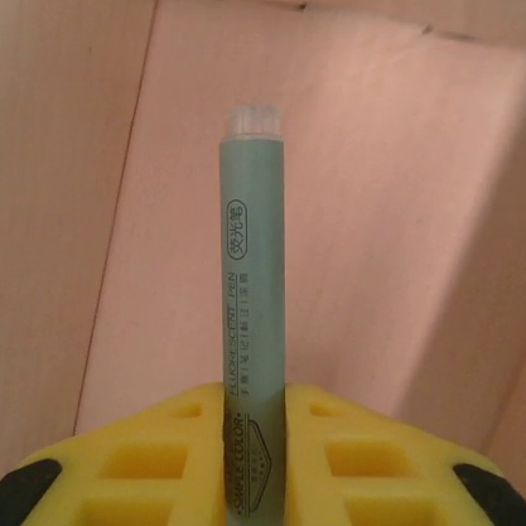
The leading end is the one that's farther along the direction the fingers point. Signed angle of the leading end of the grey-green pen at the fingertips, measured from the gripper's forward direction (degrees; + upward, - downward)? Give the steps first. Ends: upper (x=255, y=106); lower (x=253, y=525)
Axis, lower to upper (right, down, forward): [0.01, -1.00, -0.09]
Fingers: [-0.01, -0.50, 0.86]
Result: 65
